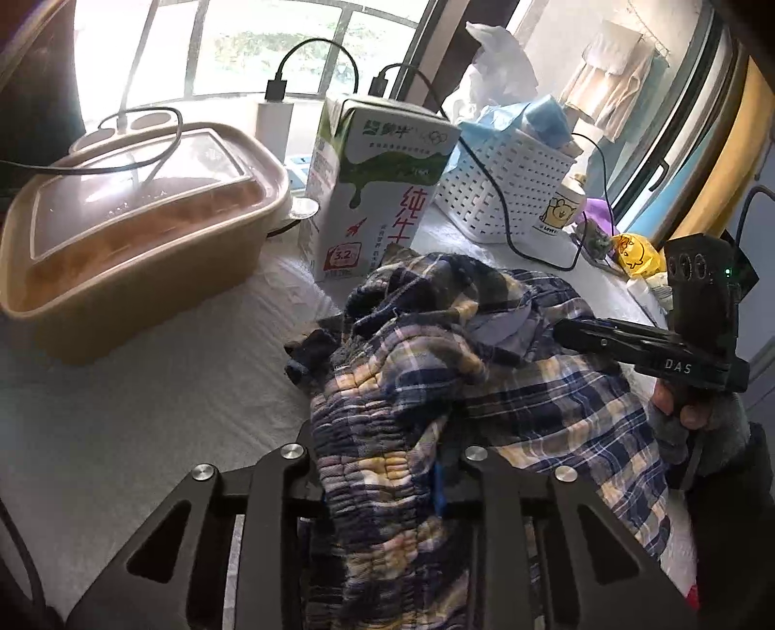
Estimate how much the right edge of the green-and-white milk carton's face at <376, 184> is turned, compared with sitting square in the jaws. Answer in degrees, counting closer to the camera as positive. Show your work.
Normal (right, down, forward): (0.42, 0.75, -0.51)
Line between the fingertips: (1.00, 0.01, 0.02)
Result: -25
